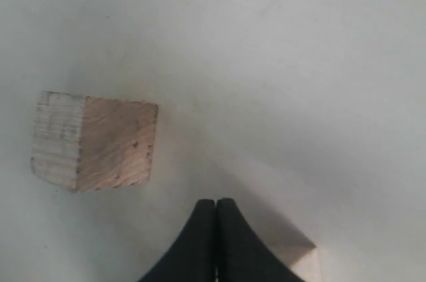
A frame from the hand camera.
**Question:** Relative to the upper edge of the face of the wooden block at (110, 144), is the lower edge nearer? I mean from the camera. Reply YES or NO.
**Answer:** NO

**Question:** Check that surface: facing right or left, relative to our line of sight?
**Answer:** right

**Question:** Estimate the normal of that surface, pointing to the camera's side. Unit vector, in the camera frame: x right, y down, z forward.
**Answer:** x=0.78, y=0.14, z=-0.62

